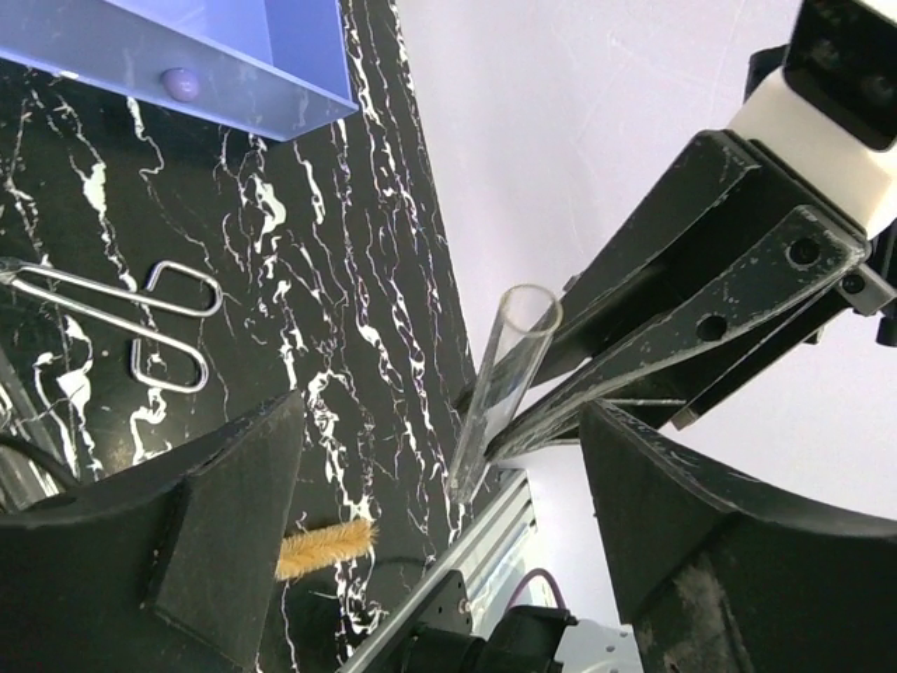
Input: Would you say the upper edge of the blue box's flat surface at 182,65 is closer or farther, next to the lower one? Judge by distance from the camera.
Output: closer
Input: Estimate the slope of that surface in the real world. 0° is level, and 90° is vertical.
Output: 89°
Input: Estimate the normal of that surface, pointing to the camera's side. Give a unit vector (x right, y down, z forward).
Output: [0.14, 0.99, 0.01]
